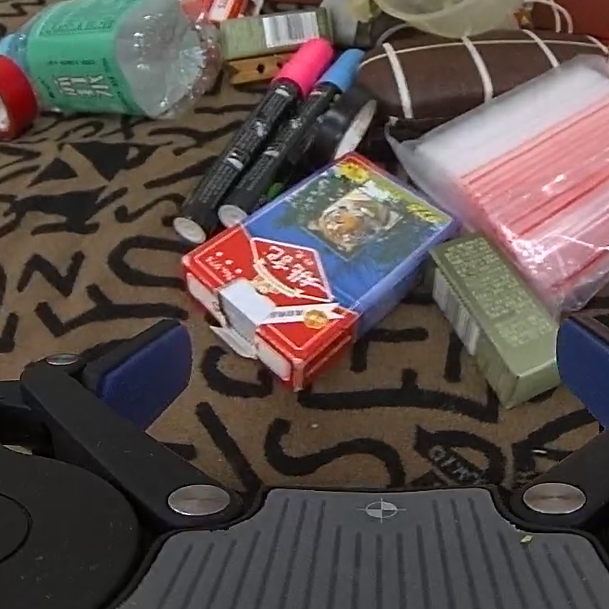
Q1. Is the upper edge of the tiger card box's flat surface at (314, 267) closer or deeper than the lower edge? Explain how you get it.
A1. Normal (right, down, forward): x=0.00, y=-0.60, z=-0.80
Result: deeper

